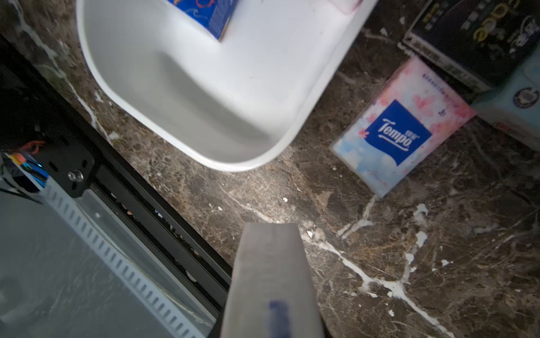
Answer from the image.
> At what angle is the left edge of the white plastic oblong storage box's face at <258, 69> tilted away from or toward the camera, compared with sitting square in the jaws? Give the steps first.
Normal (right, down, forward): x=-0.19, y=0.20, z=-0.96
Line between the fingertips: x=1.00, y=0.01, z=0.01
Result: 11° away
